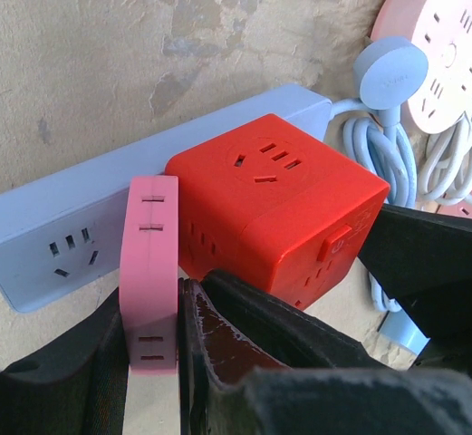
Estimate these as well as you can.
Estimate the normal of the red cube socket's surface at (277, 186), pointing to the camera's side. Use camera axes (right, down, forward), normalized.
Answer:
x=0.09, y=-0.68, z=-0.73
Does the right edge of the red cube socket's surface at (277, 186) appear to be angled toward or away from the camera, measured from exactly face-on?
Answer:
Away
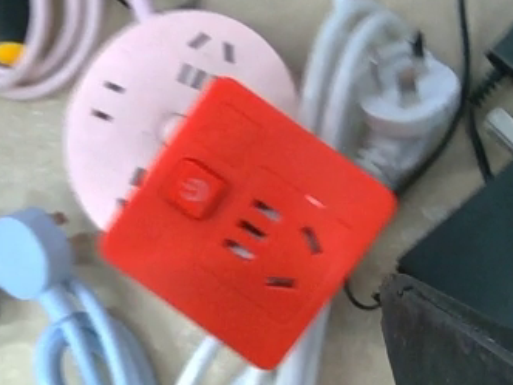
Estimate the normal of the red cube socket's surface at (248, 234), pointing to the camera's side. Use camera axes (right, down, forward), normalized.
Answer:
x=0.01, y=0.07, z=-1.00
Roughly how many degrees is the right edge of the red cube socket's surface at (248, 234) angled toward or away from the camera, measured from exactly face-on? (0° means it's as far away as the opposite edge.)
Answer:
0 degrees
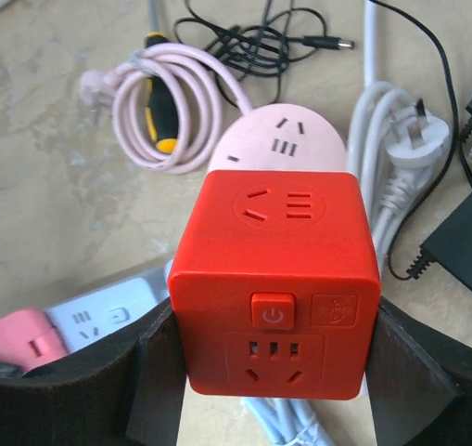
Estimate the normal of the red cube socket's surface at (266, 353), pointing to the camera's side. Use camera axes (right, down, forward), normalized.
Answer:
x=-0.13, y=0.55, z=-0.83
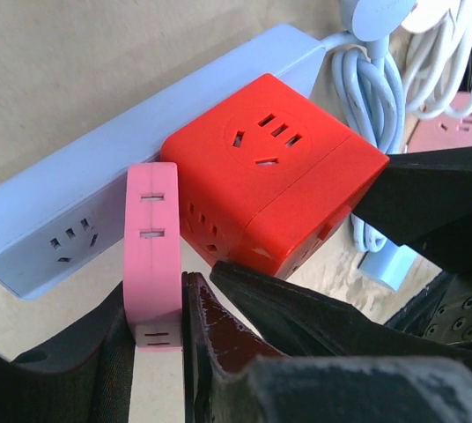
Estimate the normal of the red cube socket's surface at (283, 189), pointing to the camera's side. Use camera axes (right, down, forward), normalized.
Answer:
x=0.12, y=-0.45, z=-0.89
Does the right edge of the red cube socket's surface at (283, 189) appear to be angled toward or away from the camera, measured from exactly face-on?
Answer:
Away
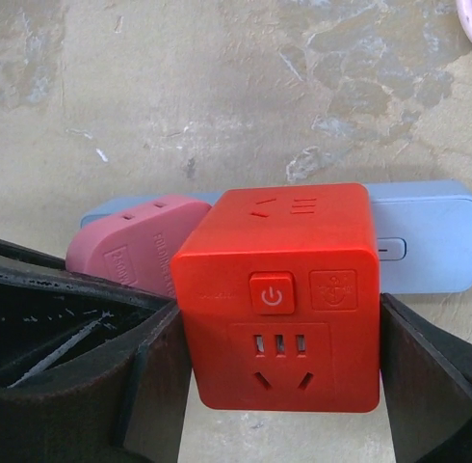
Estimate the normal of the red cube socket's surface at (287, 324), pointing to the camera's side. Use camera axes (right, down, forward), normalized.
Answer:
x=-0.22, y=0.36, z=-0.91
